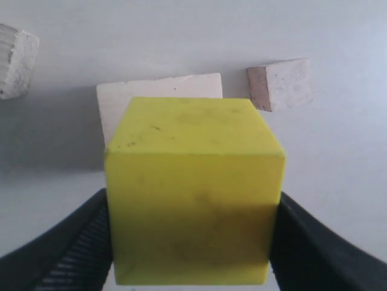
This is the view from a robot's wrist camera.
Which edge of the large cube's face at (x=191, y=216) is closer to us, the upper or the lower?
upper
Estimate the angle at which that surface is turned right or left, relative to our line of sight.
right by 2°
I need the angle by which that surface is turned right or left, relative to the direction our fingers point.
right by 2°
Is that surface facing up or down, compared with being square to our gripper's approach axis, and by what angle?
down by 2°
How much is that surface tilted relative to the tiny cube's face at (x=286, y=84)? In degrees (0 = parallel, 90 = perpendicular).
17°
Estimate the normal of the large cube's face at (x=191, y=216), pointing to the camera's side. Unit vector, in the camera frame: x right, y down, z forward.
(0.04, 0.42, -0.91)
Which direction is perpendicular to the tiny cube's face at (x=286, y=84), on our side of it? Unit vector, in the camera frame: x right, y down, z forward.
(0.23, 0.20, -0.95)
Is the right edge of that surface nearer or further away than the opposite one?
further away
